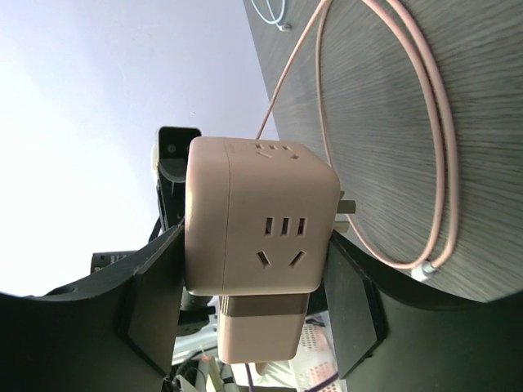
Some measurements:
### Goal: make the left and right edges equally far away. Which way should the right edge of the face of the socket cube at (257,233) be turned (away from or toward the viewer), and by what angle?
Turn it toward the viewer by 9 deg

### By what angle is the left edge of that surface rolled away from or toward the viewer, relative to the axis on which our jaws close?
Toward by 9 deg

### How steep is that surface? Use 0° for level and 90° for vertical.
88 deg

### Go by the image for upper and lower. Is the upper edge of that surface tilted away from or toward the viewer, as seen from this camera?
Toward

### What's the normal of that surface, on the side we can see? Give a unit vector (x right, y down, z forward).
x=0.15, y=0.36, z=-0.92

